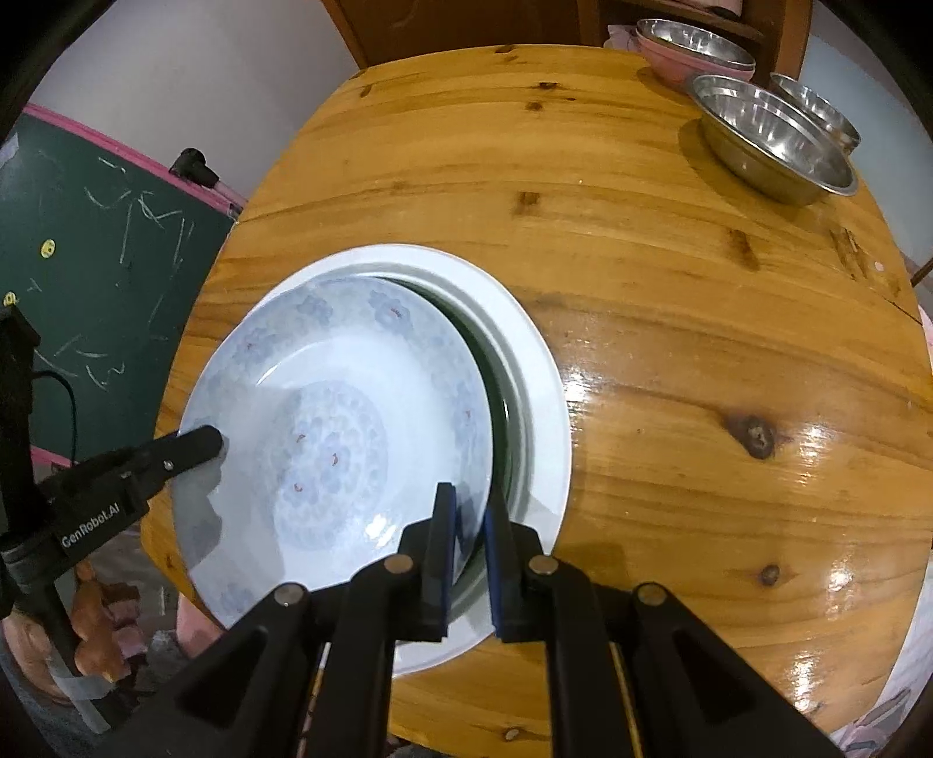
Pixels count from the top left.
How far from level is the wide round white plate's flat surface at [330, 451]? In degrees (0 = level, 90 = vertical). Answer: 3 degrees
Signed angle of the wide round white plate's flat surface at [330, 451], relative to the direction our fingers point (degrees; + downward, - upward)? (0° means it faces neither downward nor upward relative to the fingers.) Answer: -27
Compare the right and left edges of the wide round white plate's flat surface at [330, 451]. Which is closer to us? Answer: right
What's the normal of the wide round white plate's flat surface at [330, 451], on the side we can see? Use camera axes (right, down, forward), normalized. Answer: x=-0.21, y=-0.26, z=-0.94
